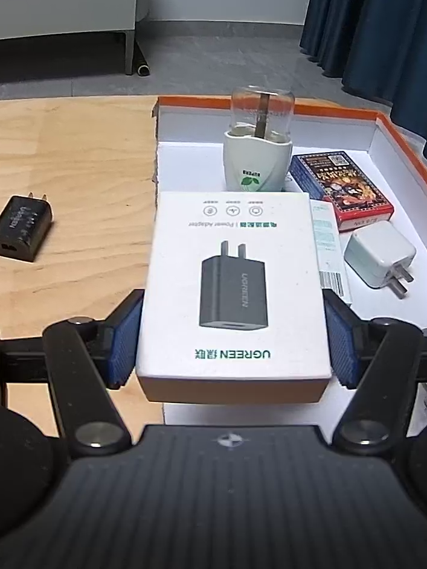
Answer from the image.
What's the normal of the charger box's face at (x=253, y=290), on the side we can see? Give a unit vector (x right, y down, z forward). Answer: [-0.03, -0.54, -0.84]
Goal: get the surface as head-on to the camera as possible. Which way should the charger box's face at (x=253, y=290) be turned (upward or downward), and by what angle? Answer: Turn it downward by 32°
